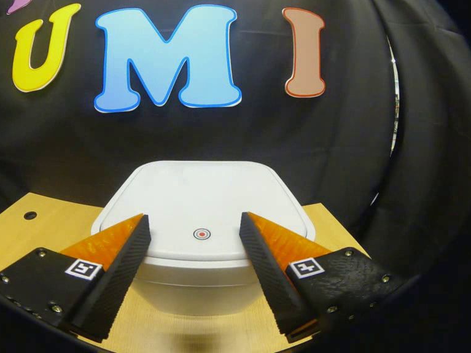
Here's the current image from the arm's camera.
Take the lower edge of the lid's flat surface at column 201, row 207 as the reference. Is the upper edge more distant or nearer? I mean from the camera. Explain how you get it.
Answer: Normal (right, down, forward): [0.07, -0.85, -0.52]
Result: more distant
